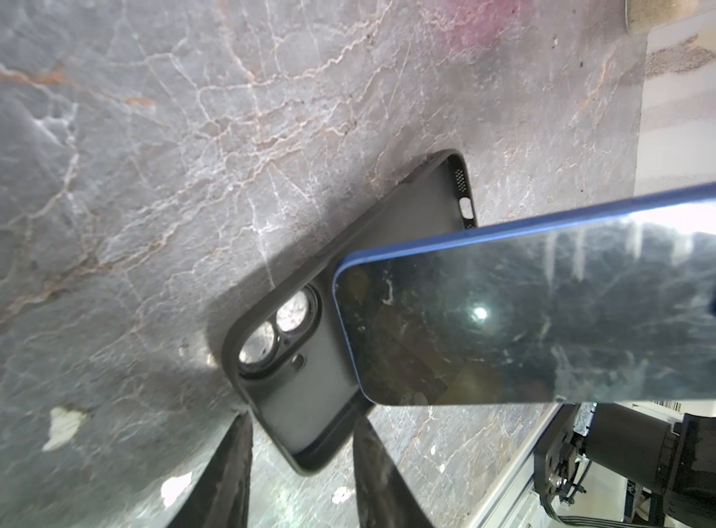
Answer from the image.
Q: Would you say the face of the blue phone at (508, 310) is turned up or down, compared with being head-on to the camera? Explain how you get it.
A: Normal (right, down, forward): (-0.06, 0.41, -0.91)
Result: down
